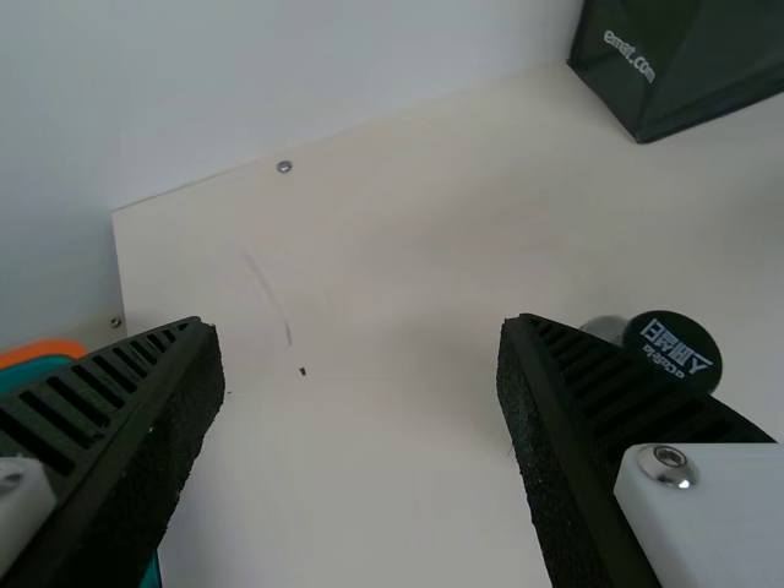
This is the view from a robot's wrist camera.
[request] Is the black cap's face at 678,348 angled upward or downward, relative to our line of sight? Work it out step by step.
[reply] Normal (right, down, forward): [-0.08, -0.43, -0.90]
Result: upward
